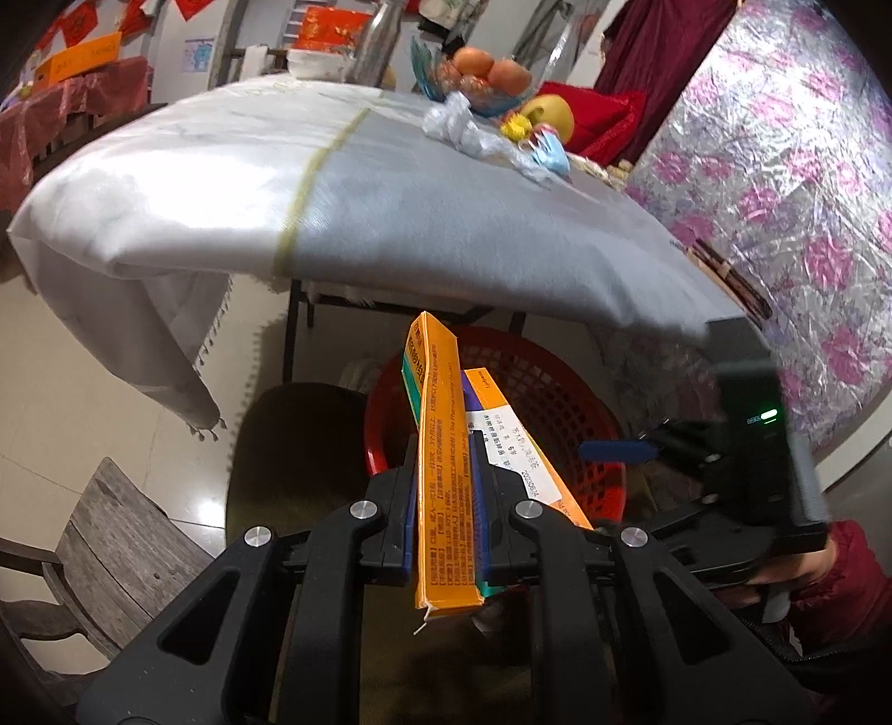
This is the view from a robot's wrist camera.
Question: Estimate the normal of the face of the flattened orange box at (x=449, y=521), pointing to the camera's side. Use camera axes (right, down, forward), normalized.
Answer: x=0.48, y=-0.66, z=-0.58

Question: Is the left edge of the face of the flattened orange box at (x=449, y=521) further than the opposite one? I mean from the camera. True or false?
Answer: false

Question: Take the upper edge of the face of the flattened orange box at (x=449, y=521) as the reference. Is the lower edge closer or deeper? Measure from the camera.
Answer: closer

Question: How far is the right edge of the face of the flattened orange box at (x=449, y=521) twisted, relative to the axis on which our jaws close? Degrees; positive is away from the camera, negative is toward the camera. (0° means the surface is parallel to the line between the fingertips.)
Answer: 28

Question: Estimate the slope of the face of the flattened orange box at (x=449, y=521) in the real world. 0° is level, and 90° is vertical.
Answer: 11 deg

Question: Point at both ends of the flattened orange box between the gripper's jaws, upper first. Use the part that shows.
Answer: (x=436, y=311) and (x=451, y=613)

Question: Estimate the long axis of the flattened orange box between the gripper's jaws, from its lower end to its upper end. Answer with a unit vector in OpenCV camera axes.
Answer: x=-0.05, y=-0.68, z=0.73

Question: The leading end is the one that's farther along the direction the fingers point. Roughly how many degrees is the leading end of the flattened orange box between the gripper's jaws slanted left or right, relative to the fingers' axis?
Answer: left by 3 deg

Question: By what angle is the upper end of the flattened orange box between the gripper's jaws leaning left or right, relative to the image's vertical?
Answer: left by 3 deg

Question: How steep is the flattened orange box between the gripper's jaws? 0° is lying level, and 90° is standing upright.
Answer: 6 deg

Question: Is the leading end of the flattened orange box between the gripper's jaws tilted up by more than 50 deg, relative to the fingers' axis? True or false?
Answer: false

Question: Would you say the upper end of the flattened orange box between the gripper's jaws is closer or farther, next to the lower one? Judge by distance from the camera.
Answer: farther

